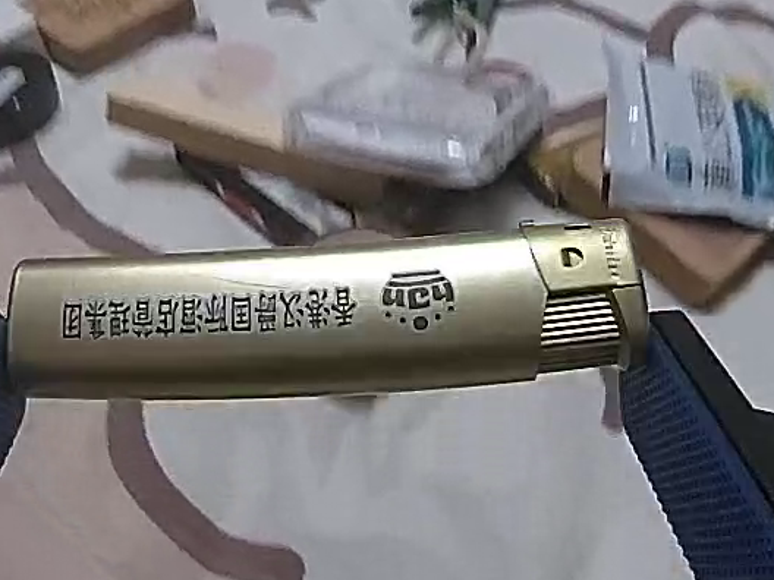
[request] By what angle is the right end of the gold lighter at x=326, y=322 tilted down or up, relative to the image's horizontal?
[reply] Up by 3 deg.
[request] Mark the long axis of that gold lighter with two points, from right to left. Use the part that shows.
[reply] x=645, y=296 and x=6, y=328
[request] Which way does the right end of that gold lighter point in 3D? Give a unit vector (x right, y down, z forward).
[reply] x=1.00, y=-0.06, z=0.01
